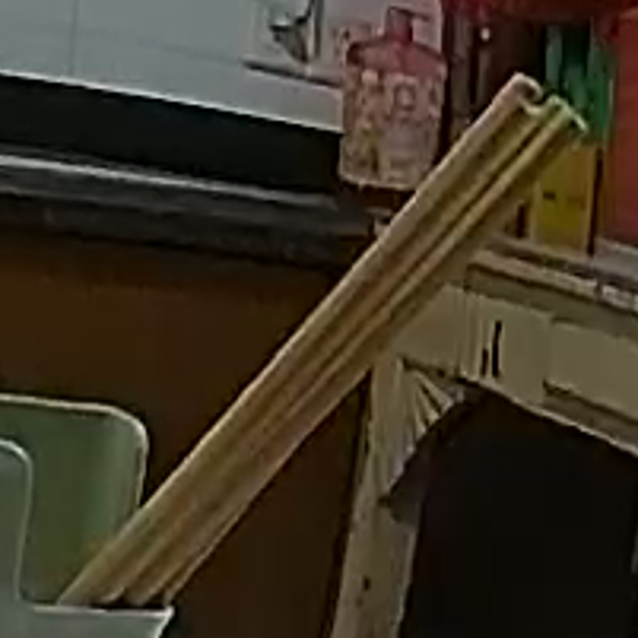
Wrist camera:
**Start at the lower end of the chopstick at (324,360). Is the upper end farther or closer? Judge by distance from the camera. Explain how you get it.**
Ends: upper (553,97); lower (87,622)
Axis, lower to upper (right, down, forward): (0.65, -0.72, -0.23)
Result: closer

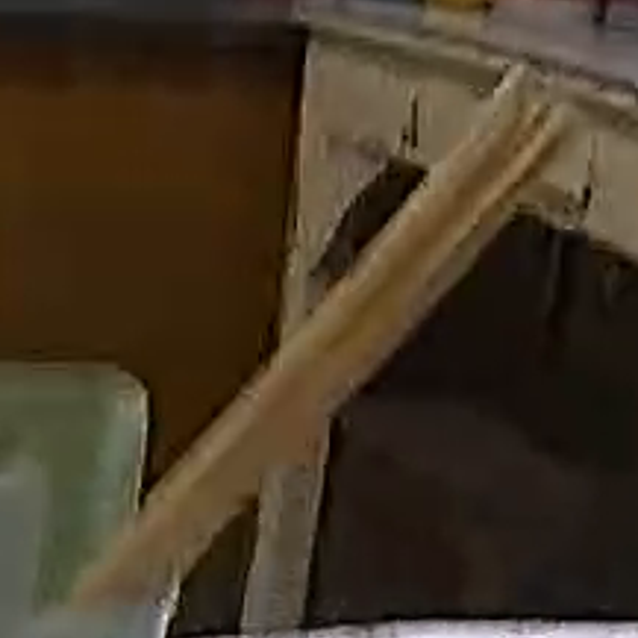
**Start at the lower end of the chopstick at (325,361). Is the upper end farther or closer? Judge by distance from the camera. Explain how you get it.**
Ends: upper (554,95); lower (84,619)
Axis, lower to upper (right, down, forward): (0.65, -0.70, -0.29)
Result: closer

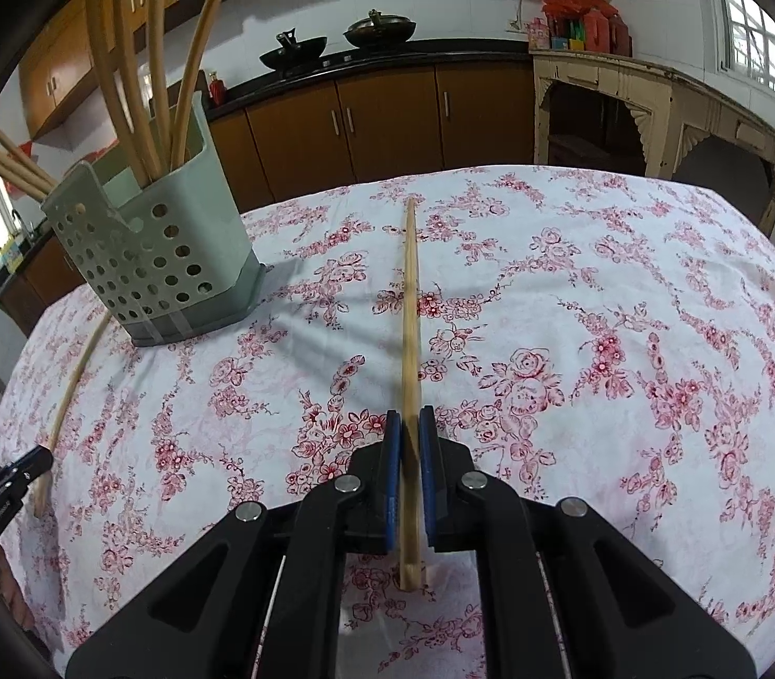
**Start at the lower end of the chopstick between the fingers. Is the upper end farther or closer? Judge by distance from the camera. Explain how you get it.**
Ends: upper (411,198); lower (410,591)
Axis, lower to upper (right, down, forward): (0.05, -0.75, 0.65)
Result: farther

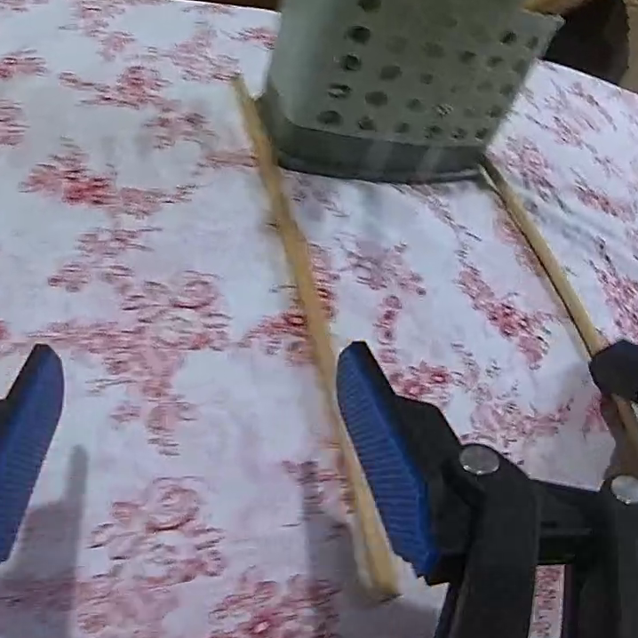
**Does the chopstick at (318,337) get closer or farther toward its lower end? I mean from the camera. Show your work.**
Ends: lower (382,600); upper (239,74)
Axis, upper to lower (right, down, forward): (0.25, 0.84, -0.48)
Result: closer

